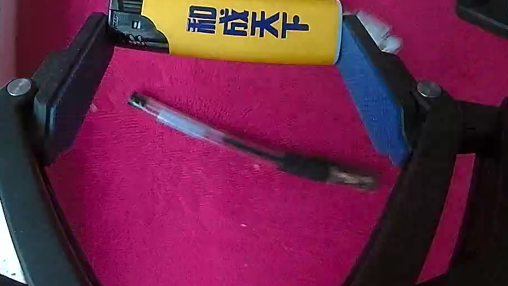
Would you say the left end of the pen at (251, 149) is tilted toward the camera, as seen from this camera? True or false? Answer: true
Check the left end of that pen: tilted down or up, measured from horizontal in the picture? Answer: up
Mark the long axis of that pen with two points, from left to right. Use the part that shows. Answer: (129, 97) and (379, 183)
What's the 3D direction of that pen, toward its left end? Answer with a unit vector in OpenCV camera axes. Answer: [-0.91, -0.35, -0.23]
